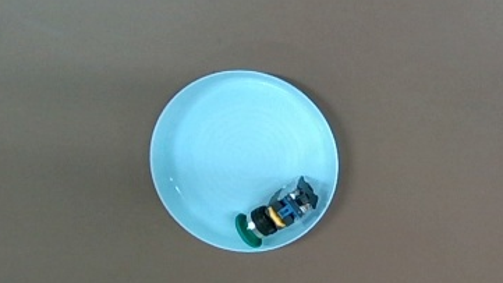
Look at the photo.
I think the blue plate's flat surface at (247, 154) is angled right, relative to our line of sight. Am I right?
nope
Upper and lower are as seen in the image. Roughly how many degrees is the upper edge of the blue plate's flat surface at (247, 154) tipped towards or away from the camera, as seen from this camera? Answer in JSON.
{"direction": "towards", "degrees": 14}
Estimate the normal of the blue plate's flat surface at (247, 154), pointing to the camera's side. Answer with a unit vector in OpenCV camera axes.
(-0.26, 0.22, -0.94)
